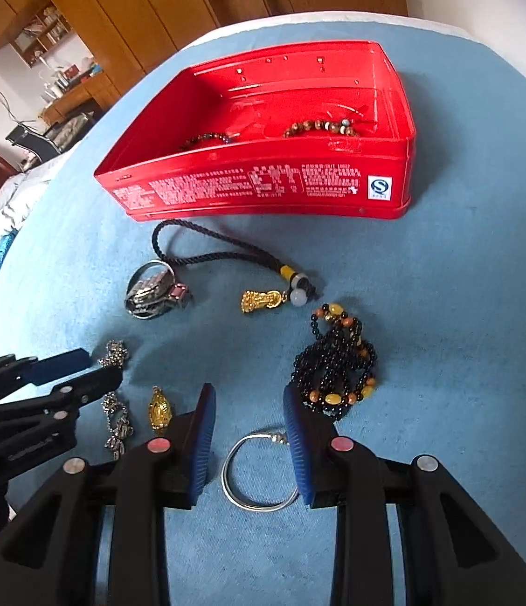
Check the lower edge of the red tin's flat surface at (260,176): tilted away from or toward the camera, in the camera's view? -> Away
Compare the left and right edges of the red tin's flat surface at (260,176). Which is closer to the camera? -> Right
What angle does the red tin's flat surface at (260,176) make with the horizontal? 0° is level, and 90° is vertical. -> 90°
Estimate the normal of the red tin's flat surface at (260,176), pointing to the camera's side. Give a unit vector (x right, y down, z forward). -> (-0.21, 0.91, -0.36)
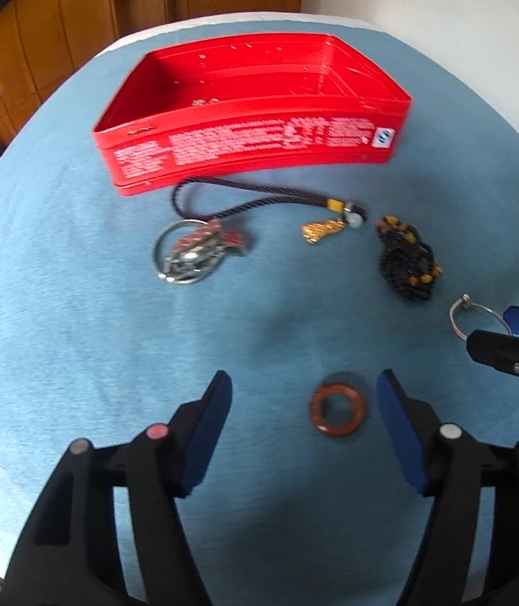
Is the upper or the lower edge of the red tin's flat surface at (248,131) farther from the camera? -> Lower
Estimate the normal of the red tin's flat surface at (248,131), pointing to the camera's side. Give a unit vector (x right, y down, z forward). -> (0.17, 0.90, -0.41)
